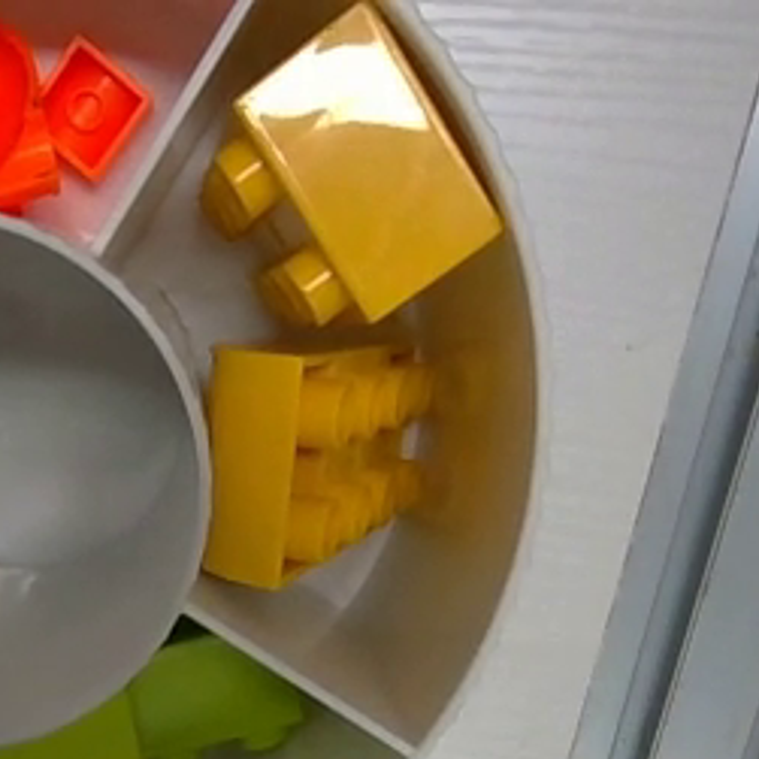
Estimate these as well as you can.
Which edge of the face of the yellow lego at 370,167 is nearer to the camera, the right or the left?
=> left
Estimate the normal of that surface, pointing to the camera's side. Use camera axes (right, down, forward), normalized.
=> x=0.16, y=0.07, z=-0.98
